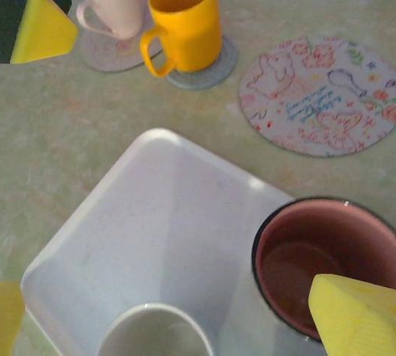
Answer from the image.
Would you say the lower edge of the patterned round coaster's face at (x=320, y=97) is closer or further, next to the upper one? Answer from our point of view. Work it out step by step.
Normal (right, down, forward): x=-0.16, y=-0.41, z=-0.90
Result: Closer.
